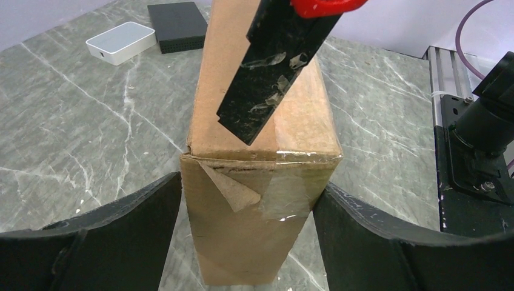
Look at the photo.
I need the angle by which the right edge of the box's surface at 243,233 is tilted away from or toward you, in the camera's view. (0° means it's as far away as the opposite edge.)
0°.
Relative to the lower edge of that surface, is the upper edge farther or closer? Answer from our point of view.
Closer.
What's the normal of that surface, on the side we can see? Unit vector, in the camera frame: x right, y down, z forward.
x=0.03, y=0.75, z=-0.66
